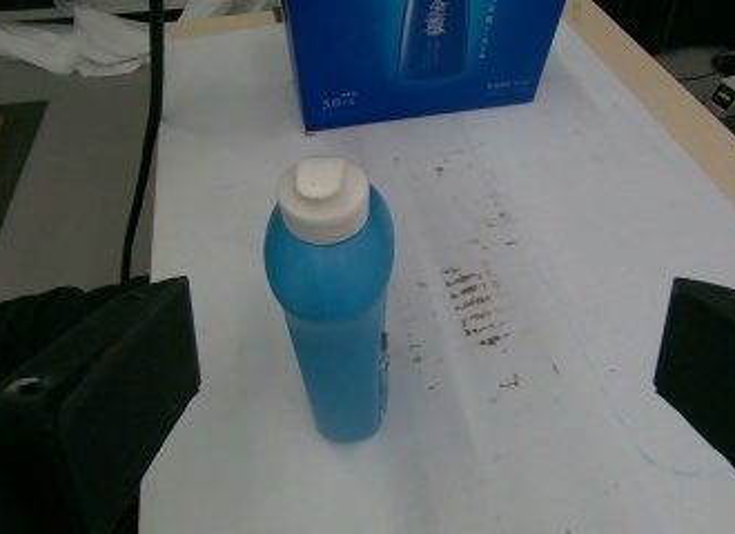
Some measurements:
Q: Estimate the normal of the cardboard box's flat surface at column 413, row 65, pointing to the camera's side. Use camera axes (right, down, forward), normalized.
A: x=0.22, y=0.78, z=-0.58
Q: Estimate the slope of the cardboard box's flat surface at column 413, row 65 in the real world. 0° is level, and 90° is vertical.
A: 90°.
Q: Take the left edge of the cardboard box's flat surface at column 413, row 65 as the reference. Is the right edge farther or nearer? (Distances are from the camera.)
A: Farther.
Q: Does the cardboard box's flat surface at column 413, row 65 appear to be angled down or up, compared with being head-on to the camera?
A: Down.
